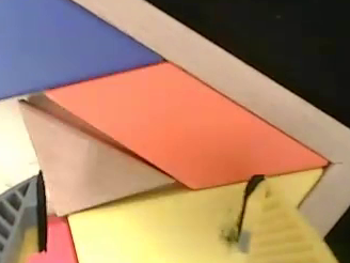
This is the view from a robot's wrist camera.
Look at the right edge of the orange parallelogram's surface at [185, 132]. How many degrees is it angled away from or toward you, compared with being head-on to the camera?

6 degrees away from me

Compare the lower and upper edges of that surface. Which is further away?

The lower edge

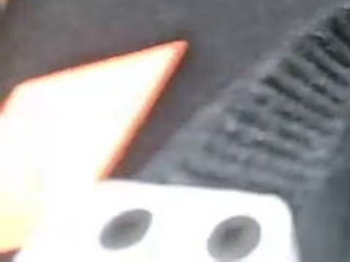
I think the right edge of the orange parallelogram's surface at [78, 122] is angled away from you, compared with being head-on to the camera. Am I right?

No

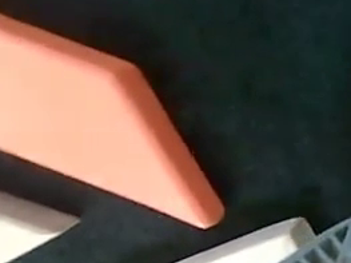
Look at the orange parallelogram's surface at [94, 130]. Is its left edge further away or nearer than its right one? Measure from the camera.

Further away

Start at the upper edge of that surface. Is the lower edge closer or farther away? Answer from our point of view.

Farther away

